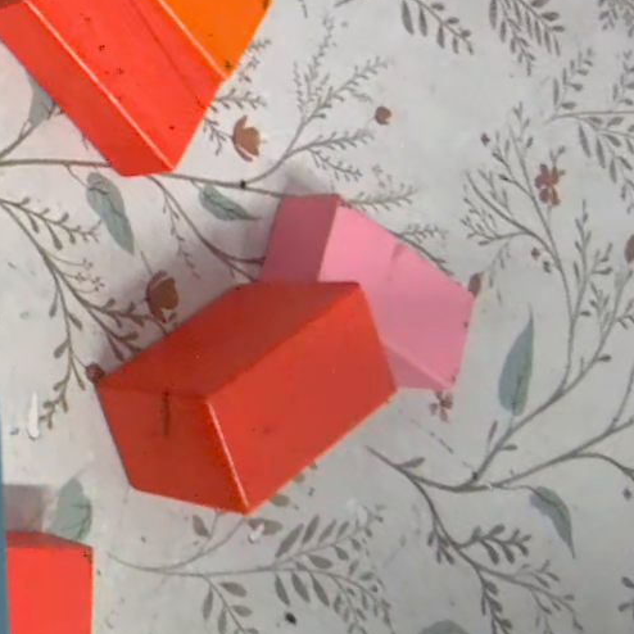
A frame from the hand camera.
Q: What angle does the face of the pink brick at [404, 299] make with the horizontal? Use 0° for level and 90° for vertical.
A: 2°.
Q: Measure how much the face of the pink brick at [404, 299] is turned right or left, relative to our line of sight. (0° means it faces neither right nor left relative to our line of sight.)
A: Right by 60°.
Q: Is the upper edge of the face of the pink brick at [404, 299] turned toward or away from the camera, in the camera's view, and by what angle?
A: Away from the camera by 6°.
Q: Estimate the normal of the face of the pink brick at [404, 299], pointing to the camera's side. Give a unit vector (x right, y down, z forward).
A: x=0.84, y=-0.04, z=-0.54
